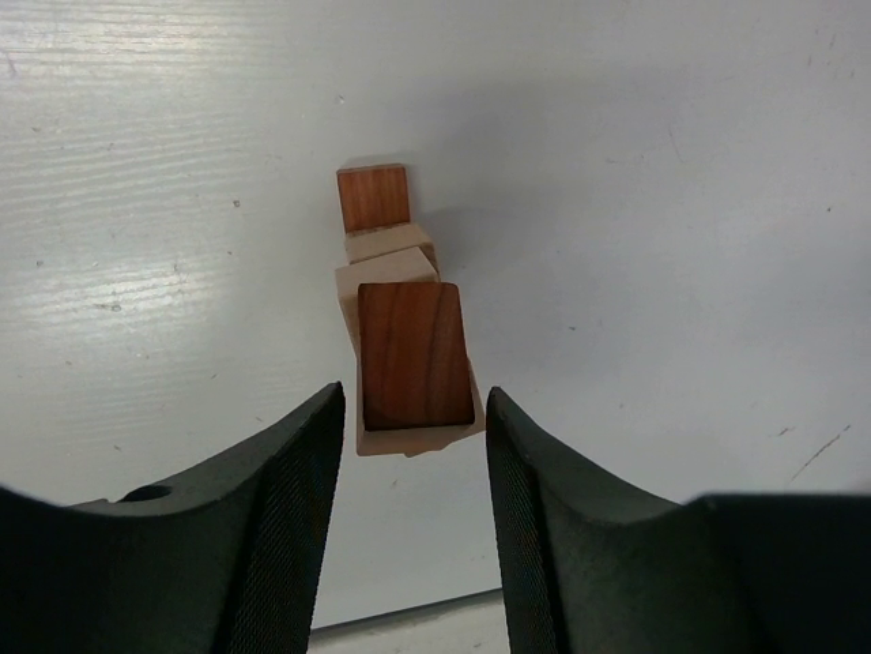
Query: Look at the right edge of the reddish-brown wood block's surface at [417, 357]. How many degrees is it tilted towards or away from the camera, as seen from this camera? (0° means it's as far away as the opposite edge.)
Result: 7° away.
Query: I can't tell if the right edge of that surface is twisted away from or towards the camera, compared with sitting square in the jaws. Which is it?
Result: Away.
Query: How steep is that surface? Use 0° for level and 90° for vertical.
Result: 42°.
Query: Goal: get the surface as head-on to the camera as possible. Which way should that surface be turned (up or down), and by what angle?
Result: Turn it 15° down.
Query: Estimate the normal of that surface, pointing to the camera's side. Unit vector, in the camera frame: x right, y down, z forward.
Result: [0.16, -0.32, -0.94]
